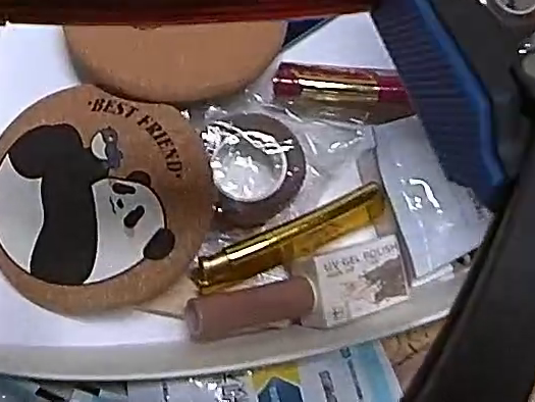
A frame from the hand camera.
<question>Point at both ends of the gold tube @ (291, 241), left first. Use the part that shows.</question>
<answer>(192, 281) and (386, 193)</answer>
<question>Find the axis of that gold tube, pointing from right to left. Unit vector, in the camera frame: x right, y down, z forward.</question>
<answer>x=-0.89, y=0.40, z=-0.24</answer>
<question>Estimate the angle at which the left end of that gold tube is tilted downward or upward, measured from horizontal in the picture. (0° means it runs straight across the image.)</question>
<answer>25 deg down</answer>
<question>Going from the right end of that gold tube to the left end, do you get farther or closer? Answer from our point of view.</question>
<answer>Closer</answer>
